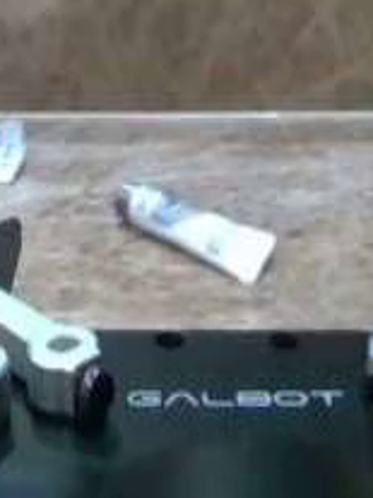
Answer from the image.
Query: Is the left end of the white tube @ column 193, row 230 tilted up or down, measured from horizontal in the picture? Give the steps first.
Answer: Ends: left column 116, row 196; right column 271, row 265
Result: up
